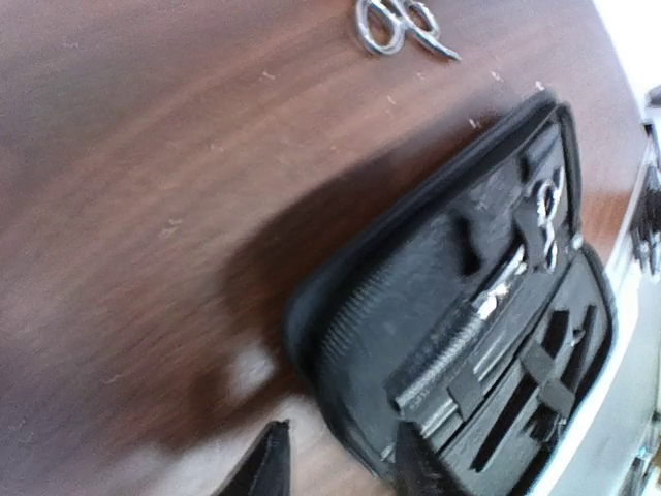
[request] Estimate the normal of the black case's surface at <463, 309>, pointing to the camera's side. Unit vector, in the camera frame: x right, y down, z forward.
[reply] [0.47, 0.03, -0.88]
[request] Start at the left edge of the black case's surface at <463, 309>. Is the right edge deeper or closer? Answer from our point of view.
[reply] Deeper
